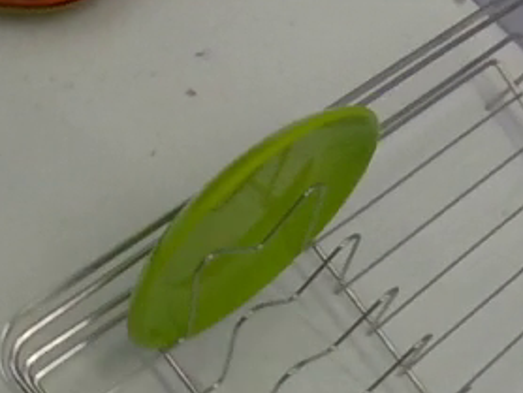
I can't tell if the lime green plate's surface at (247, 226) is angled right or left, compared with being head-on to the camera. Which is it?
Right.

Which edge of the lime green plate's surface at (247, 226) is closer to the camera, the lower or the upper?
Upper.

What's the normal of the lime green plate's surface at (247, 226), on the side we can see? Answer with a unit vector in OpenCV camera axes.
x=0.64, y=0.66, z=-0.40

